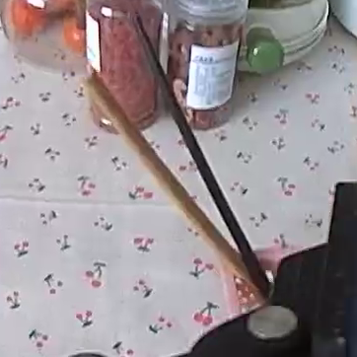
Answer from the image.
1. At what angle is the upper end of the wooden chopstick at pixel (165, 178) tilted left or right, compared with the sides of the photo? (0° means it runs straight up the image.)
38 degrees left.
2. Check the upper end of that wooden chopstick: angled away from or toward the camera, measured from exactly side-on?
Toward.
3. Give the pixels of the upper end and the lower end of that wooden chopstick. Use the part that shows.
(88, 75) and (248, 277)
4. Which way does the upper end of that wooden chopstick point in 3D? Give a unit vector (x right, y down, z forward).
[-0.53, -0.67, -0.51]
